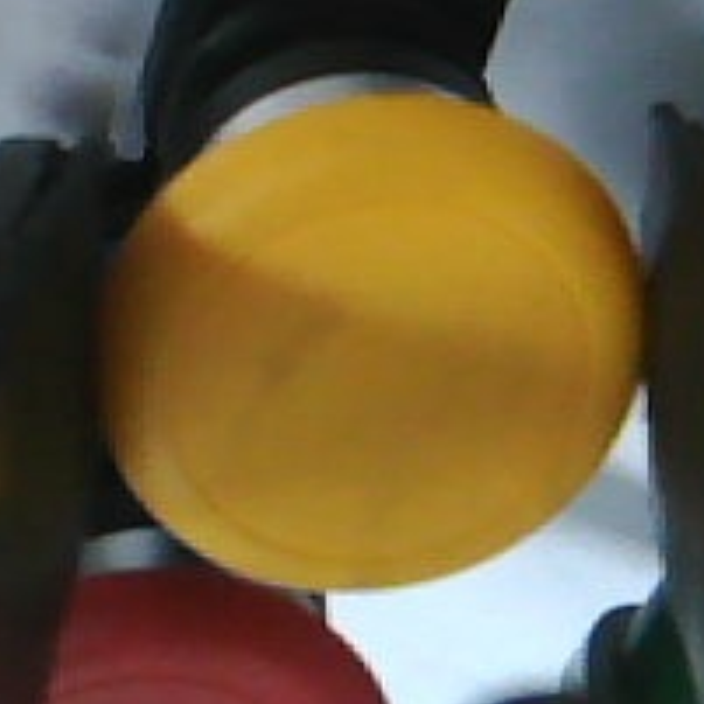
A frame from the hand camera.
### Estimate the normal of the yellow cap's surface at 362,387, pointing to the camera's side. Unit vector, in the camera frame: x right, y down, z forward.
x=0.11, y=0.46, z=-0.88

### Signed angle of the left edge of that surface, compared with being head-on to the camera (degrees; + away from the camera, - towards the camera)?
-7

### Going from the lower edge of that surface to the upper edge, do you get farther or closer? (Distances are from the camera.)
Closer.

